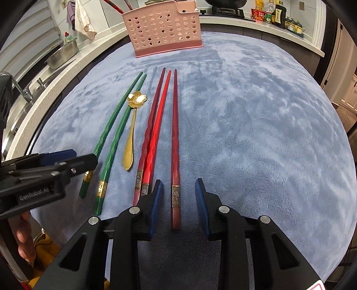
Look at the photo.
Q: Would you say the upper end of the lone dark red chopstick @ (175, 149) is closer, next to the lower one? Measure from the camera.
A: No.
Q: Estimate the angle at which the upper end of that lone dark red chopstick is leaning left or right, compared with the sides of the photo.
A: 0 deg.
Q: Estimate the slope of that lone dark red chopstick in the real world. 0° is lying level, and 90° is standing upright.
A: 0 deg.
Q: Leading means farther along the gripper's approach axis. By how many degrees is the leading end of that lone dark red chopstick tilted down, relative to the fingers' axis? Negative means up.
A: -46
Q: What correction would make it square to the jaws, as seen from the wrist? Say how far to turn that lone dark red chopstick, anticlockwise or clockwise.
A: Turn it clockwise by 1 deg.
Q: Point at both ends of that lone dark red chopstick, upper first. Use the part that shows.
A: (175, 69) and (176, 230)
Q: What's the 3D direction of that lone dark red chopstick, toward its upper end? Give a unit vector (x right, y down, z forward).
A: x=-0.01, y=-0.85, z=0.52
